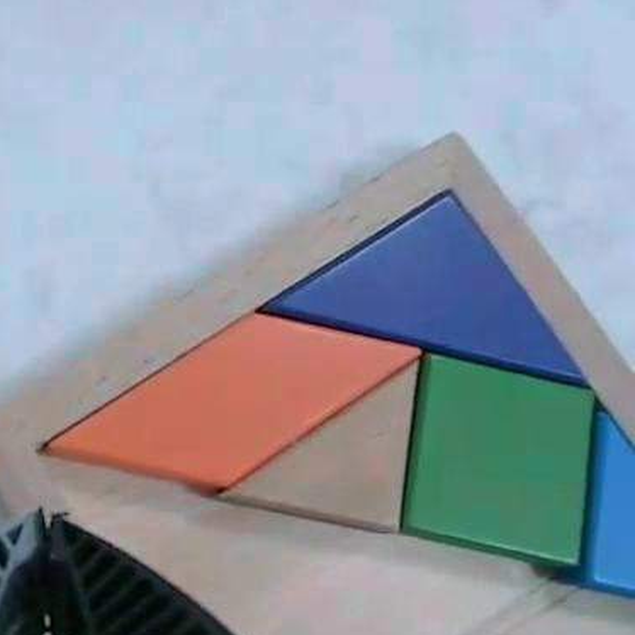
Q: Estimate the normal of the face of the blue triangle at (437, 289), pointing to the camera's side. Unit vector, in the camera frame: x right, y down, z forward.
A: [0.34, -0.29, -0.89]
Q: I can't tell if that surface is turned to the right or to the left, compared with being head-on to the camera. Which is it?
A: To the right
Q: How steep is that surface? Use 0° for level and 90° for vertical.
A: 1°
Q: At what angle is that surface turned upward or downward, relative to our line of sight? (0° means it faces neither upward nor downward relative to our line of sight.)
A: 21° upward
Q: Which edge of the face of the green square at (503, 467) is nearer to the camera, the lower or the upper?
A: The lower edge
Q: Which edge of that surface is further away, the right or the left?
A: The right edge
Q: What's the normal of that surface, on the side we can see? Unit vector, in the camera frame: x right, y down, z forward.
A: [0.34, -0.29, -0.89]
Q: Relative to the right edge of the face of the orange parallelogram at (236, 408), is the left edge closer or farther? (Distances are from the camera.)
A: Closer
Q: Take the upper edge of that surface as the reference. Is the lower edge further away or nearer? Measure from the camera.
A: Nearer
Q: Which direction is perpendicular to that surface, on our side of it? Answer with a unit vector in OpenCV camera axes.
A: [0.34, -0.28, -0.90]
